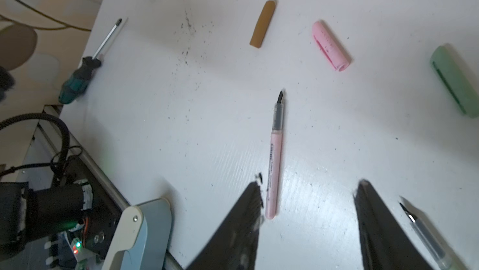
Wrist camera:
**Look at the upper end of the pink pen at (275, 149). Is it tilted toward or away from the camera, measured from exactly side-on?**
Toward the camera

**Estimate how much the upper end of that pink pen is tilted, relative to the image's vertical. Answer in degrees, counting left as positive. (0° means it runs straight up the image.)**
-5

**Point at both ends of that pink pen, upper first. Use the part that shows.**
(280, 90) and (270, 219)

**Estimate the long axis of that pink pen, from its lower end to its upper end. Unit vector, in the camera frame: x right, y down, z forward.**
[0.08, -0.99, -0.10]

